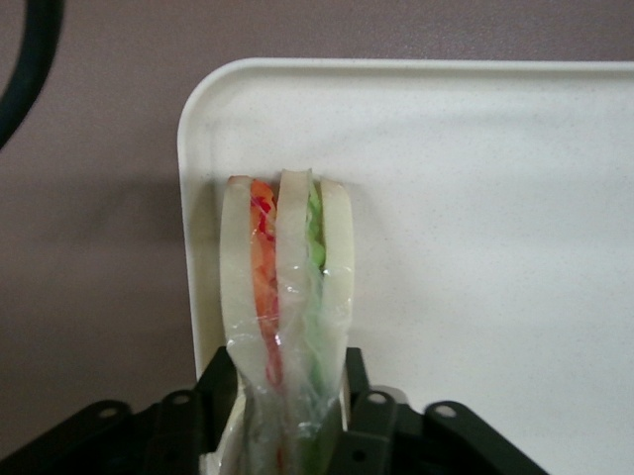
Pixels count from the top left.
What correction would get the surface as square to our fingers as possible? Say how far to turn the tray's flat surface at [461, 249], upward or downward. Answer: turn it up by 4°
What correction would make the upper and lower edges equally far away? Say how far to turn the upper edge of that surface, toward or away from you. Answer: turn it away from me by 15°
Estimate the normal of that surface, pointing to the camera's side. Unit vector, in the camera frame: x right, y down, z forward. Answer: (-0.02, 0.22, -0.98)
